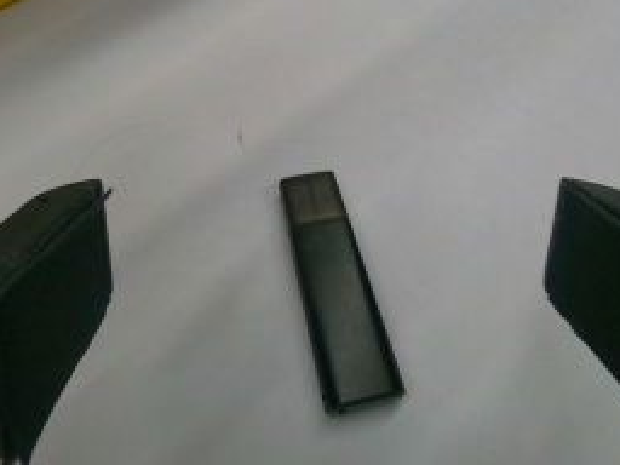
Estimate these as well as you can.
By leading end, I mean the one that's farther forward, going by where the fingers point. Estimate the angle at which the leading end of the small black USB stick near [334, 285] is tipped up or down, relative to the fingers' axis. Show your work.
Ends: upper [306, 173]; lower [366, 407]
Axis, lower to upper (right, down, forward): x=-0.21, y=-0.88, z=0.43
Fingers: x=-0.06, y=-0.40, z=0.91
Result: 39 degrees up.
